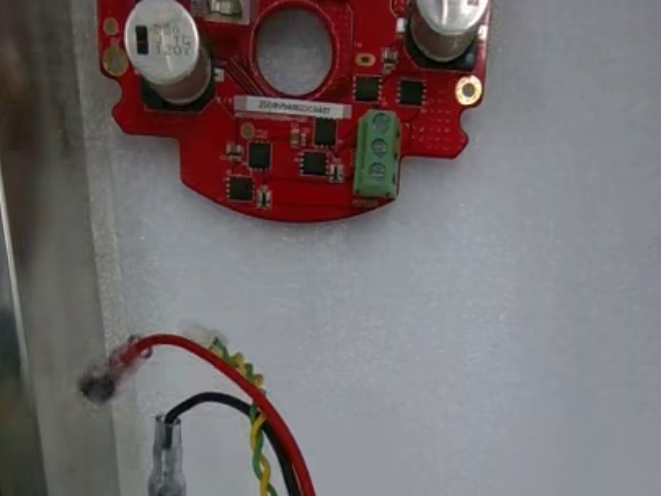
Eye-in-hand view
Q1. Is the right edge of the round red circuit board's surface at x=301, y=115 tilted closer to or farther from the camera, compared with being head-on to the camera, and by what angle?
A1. closer to the camera by 3°

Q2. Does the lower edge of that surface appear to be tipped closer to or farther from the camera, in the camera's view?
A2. closer to the camera

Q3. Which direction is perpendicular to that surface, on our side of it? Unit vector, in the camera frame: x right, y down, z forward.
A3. x=-0.01, y=-0.10, z=-1.00

